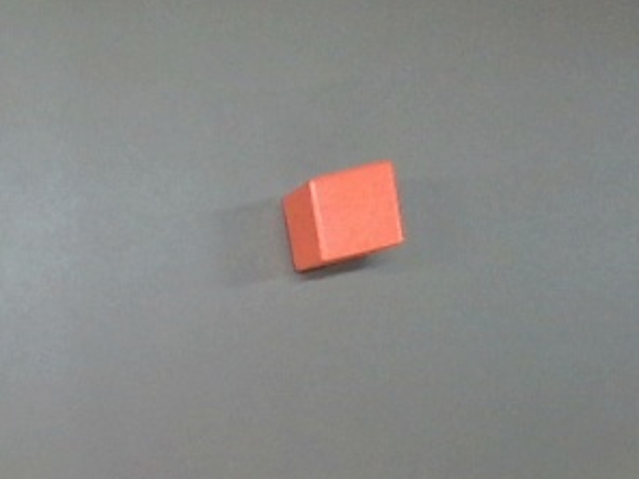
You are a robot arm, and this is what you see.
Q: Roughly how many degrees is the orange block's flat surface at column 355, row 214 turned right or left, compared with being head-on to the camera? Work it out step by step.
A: Normal (right, down, forward): [0.32, -0.10, -0.94]
Result: right by 21 degrees
